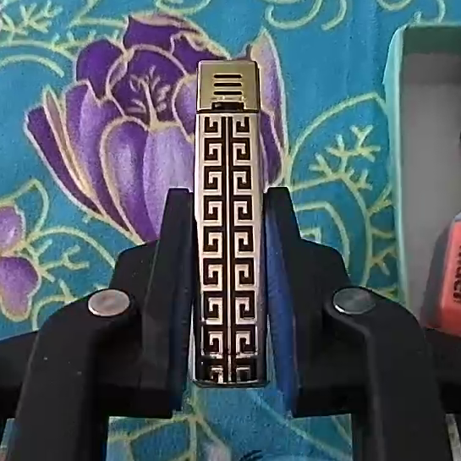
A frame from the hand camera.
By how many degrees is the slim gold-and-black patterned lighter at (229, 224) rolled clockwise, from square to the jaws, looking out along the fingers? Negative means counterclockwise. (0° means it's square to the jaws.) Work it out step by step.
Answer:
Ends: upper (227, 60); lower (231, 387)
Axis, lower to upper (right, down, forward): x=-0.01, y=-0.98, z=0.19
Fingers: x=-0.02, y=-0.54, z=0.84
Result: -1
